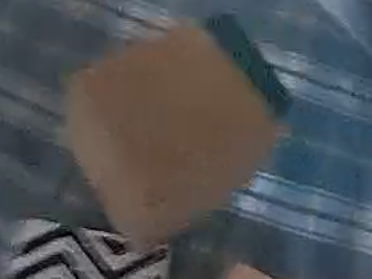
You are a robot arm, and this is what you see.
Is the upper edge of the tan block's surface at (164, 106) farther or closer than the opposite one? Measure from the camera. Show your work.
Normal (right, down, forward): [0.14, -0.36, -0.92]
Result: Farther.
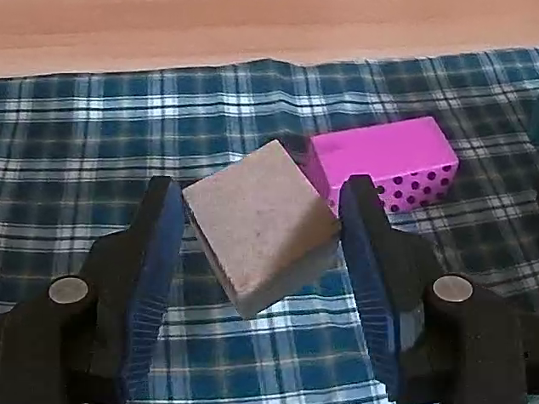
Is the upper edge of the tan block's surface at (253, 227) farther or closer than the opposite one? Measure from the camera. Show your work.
Normal (right, down, forward): [-0.01, -0.44, -0.90]
Result: Farther.
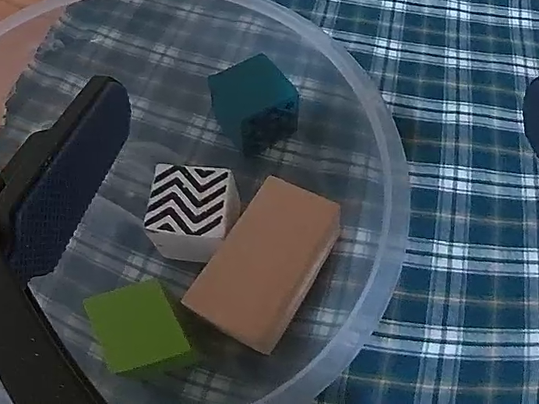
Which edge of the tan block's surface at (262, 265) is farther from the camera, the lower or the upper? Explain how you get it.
Normal (right, down, forward): [-0.06, -0.42, -0.91]
Result: Upper.
